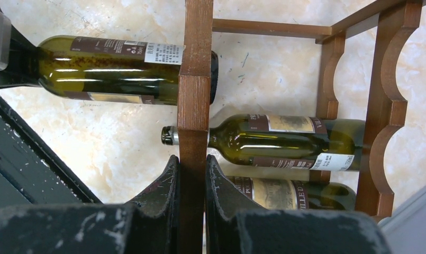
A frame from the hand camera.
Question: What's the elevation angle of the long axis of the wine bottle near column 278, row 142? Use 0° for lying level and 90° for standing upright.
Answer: 10 deg

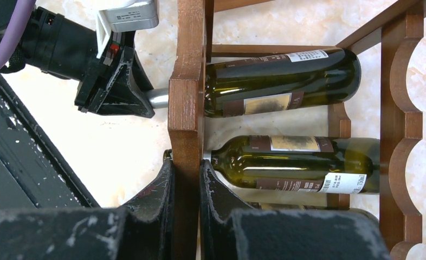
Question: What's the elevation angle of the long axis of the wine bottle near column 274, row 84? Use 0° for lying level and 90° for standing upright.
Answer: 2 deg

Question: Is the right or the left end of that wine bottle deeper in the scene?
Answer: right

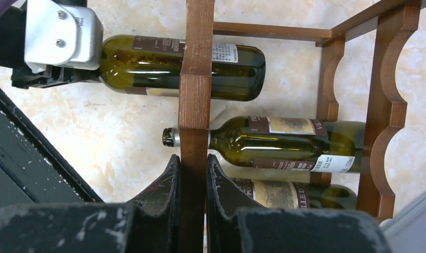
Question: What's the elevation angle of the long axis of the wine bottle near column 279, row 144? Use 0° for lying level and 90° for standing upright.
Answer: 3 deg

